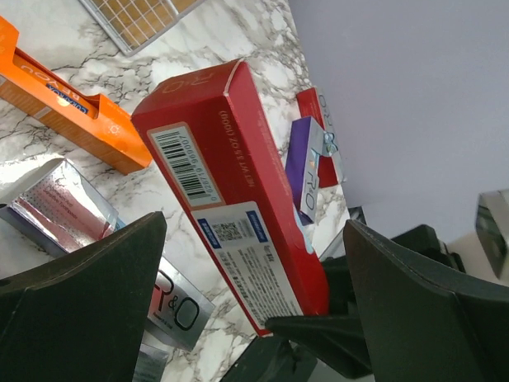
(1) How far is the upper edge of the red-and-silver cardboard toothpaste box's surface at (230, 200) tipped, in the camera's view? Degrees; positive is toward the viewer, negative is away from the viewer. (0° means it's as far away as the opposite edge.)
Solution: 42
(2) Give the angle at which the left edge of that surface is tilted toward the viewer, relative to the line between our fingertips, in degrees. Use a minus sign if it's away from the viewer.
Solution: -7
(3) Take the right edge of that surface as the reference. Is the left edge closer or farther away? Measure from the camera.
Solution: Farther away
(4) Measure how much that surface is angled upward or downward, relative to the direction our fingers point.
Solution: 11 degrees up
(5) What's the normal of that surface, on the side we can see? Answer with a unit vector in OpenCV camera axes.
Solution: x=-0.15, y=0.63, z=-0.76
